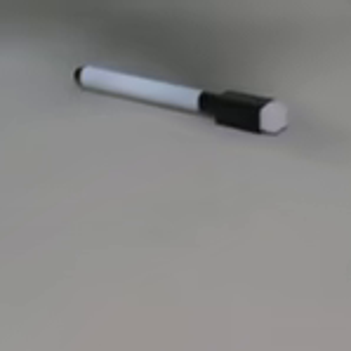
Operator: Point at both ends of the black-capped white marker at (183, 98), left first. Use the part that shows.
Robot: (76, 75) and (287, 121)
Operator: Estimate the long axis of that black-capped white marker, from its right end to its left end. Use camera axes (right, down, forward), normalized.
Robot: [-0.78, -0.18, 0.60]
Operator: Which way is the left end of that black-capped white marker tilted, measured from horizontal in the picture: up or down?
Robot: Up
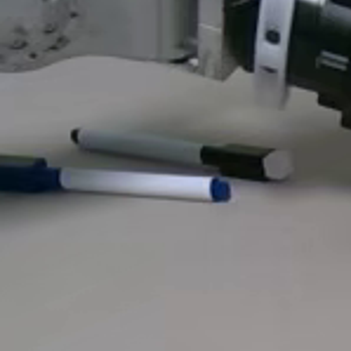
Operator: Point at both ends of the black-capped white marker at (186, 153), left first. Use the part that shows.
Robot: (71, 135) and (291, 169)
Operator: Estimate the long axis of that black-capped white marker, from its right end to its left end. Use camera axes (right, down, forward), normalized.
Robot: [-0.77, -0.08, 0.63]
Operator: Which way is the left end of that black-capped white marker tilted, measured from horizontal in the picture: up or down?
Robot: Up
